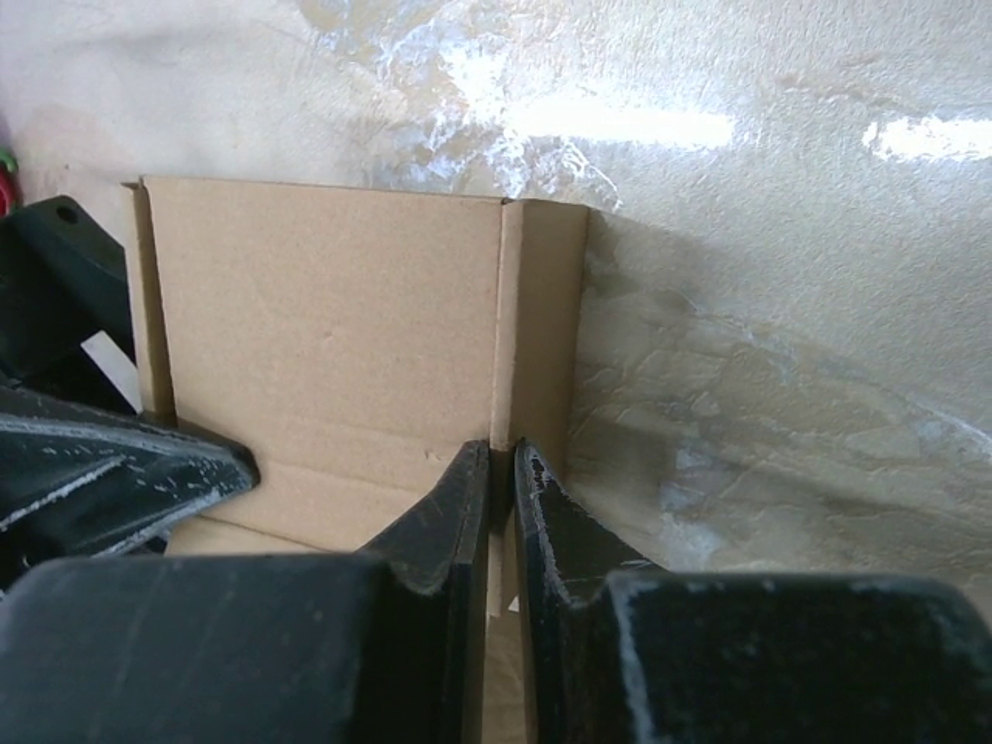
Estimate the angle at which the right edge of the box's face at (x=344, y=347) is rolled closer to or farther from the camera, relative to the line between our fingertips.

21 deg closer to the camera

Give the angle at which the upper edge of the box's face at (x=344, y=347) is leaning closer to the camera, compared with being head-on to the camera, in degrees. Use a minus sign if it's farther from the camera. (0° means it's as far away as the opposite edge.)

17

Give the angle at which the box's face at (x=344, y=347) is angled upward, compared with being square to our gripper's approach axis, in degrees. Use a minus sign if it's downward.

33

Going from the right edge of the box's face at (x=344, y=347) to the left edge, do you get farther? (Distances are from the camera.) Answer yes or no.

yes

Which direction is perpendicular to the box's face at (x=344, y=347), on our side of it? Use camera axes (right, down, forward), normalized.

[-0.38, 0.27, -0.89]

